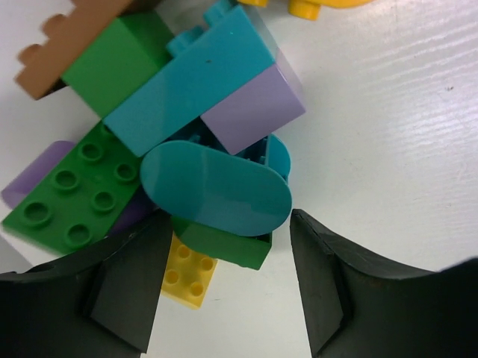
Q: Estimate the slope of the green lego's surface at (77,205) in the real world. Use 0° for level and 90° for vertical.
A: 66°
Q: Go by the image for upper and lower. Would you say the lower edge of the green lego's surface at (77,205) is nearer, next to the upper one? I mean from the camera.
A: yes
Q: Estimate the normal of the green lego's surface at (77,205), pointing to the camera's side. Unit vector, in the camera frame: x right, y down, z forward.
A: (0.48, -0.35, -0.80)
